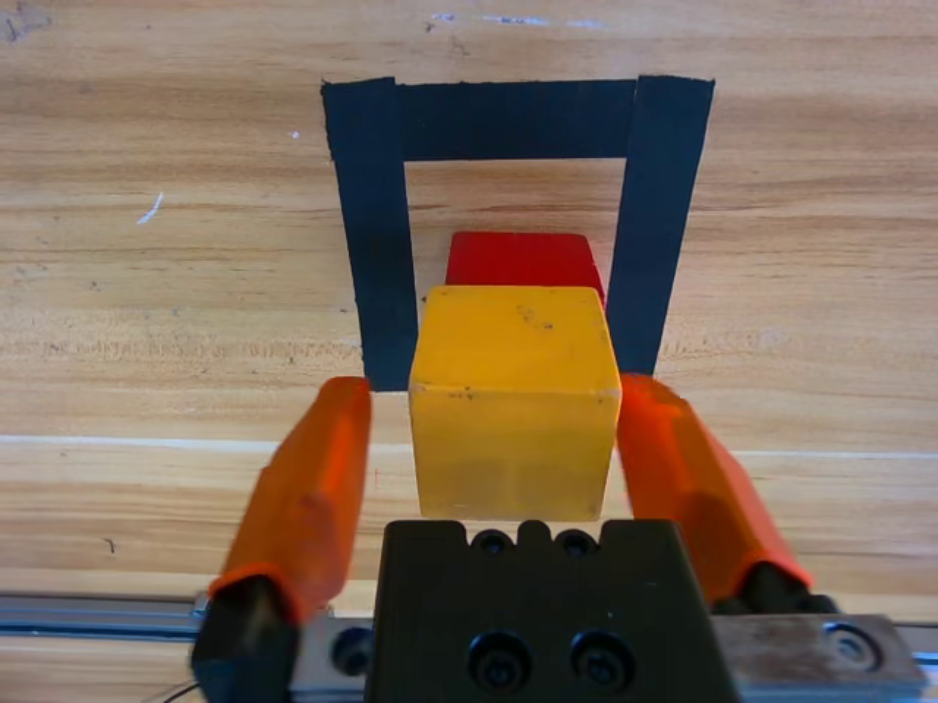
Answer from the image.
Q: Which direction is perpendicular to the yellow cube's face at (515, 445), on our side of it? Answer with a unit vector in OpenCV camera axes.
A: x=-0.03, y=0.55, z=-0.84
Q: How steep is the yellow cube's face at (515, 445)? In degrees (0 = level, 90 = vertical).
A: 1°
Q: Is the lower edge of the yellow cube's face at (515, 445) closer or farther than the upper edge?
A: farther
